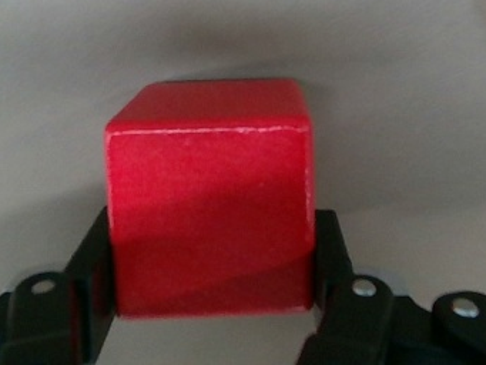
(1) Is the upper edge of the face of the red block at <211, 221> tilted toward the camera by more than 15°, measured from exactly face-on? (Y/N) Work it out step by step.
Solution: Normal (right, down, forward): [0.00, 0.33, -0.94]
Result: Y
